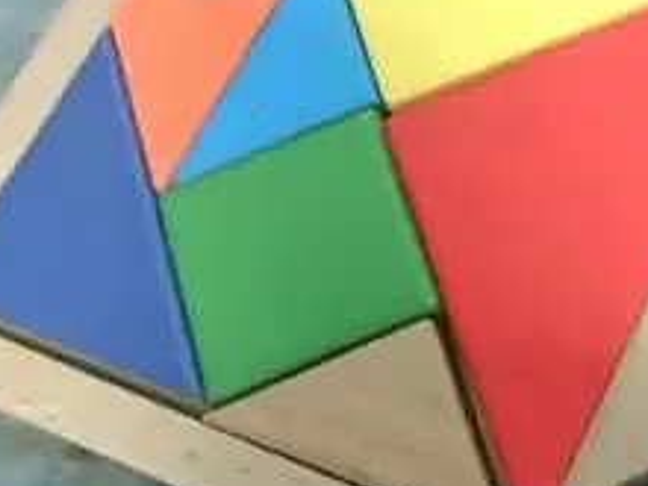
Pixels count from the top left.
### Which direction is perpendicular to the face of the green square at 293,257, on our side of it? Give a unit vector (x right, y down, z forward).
(-0.41, -0.35, -0.84)

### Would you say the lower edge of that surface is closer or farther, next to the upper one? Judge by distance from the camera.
closer

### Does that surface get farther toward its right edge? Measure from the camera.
no

